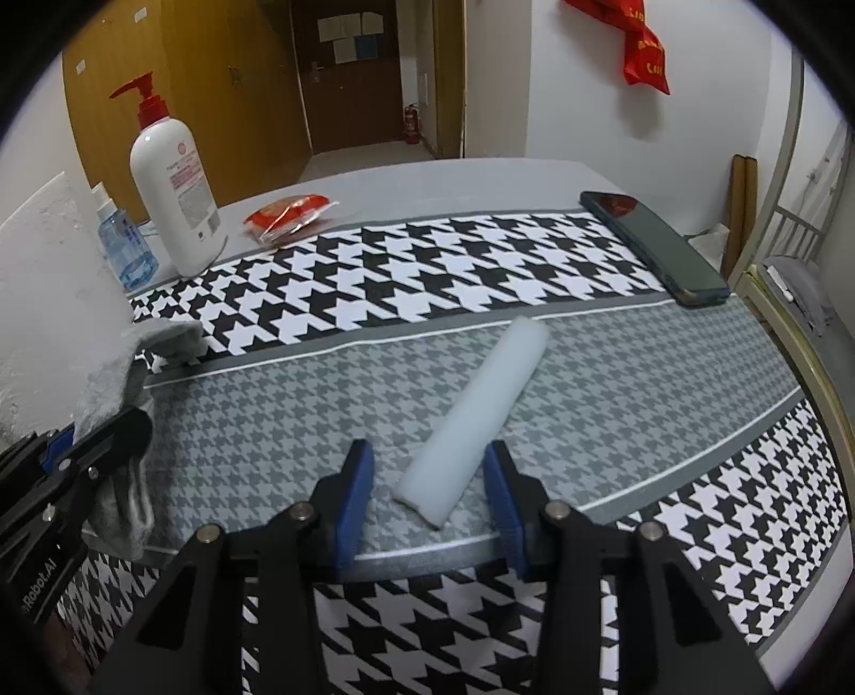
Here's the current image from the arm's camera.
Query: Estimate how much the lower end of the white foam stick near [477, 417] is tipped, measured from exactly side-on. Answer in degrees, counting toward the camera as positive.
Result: 30
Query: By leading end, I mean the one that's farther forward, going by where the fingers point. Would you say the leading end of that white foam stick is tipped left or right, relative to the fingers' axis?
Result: right
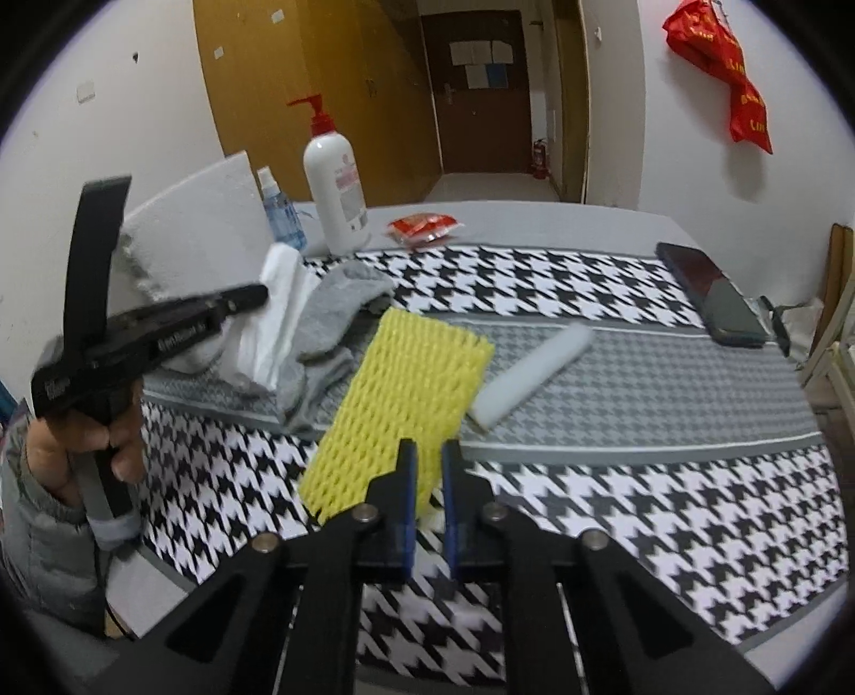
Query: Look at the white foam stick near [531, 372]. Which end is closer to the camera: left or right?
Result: left
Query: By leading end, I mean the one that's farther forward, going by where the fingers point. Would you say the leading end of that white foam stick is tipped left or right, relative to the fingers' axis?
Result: right
